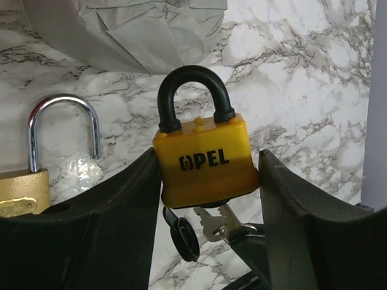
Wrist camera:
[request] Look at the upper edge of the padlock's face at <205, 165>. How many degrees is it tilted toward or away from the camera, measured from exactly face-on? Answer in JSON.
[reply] {"direction": "toward", "degrees": 20}
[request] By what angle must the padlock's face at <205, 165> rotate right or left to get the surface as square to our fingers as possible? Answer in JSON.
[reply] {"turn": "left", "degrees": 6}
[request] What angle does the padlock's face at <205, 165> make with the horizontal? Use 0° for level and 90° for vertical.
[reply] 37 degrees
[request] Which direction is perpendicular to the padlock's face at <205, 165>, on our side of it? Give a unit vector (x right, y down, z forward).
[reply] (-0.03, 0.27, -0.96)
